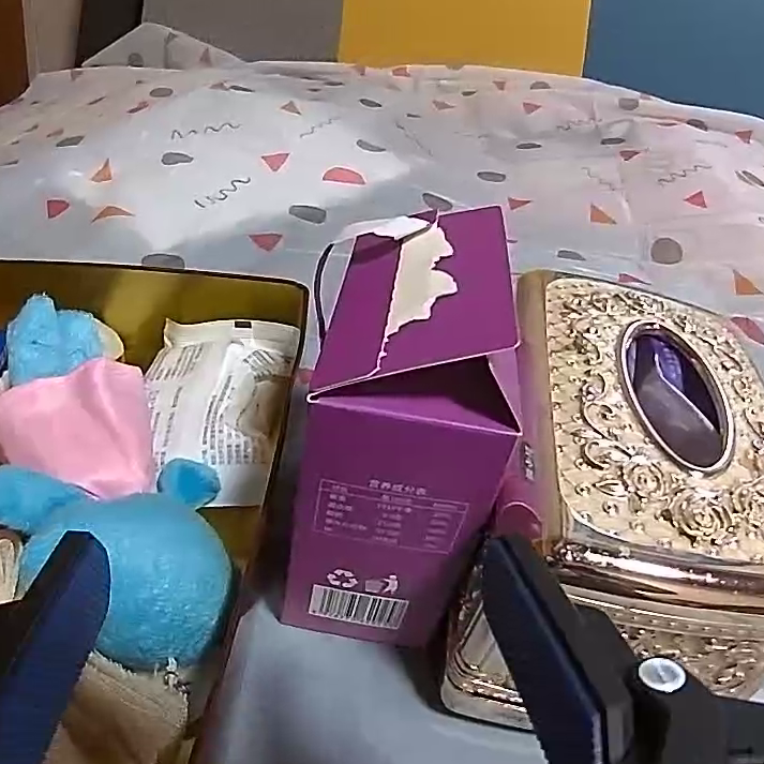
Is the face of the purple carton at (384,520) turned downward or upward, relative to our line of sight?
Downward
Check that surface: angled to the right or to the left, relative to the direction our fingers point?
To the left
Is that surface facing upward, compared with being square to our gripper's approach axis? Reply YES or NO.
NO
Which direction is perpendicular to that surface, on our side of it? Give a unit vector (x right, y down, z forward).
x=-0.07, y=0.59, z=-0.80
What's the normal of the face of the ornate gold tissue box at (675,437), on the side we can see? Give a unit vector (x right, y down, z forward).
x=0.14, y=-0.76, z=-0.63
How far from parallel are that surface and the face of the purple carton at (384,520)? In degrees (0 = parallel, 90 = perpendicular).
87 degrees
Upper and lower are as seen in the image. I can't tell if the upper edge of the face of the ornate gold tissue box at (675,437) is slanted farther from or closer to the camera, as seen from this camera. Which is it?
Farther from the camera
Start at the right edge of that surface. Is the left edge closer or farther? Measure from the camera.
Closer
